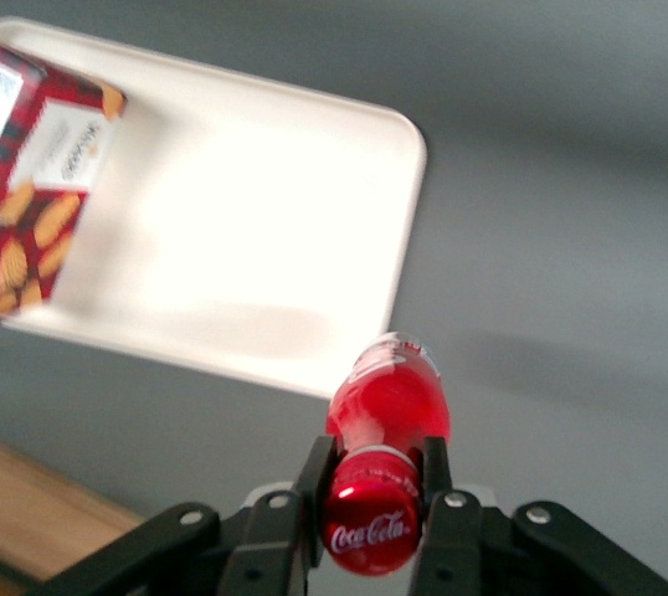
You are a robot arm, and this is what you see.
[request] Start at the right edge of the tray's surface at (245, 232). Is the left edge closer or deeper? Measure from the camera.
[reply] Deeper.
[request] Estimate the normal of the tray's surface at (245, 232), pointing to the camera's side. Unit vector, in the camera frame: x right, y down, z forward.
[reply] [-0.16, 0.20, -0.97]
